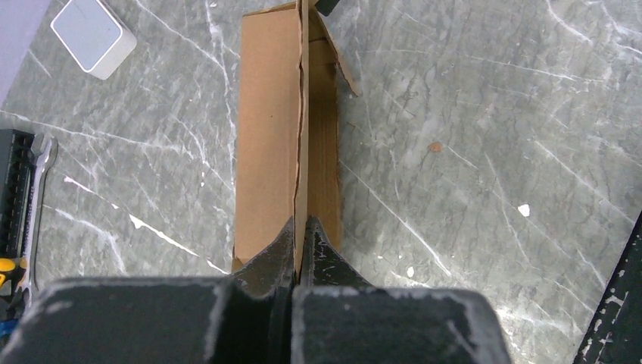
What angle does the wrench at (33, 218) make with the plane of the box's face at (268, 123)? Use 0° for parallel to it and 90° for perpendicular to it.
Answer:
3°.
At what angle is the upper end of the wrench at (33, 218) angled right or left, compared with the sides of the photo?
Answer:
Right by 7°.
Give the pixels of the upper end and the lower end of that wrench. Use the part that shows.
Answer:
(44, 134) and (22, 308)
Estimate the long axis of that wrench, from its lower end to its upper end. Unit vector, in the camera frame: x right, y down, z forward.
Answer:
[0.02, -0.99, 0.12]
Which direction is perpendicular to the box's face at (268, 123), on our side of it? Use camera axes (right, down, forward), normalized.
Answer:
[-0.23, -0.07, -0.97]
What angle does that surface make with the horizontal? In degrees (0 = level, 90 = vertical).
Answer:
4°.
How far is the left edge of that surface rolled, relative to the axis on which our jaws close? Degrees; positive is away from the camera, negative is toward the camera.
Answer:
13
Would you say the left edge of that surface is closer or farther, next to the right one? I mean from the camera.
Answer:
Farther.
